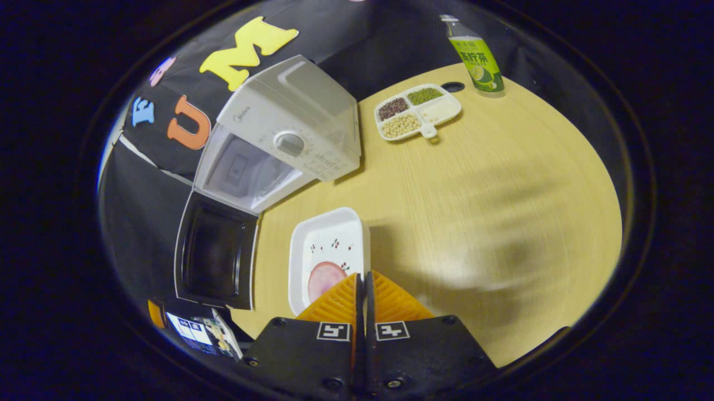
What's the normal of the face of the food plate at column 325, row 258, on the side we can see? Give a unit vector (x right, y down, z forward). x=-0.61, y=-0.38, z=-0.70
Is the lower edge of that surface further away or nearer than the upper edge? Nearer.
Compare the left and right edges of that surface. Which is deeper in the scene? Left.
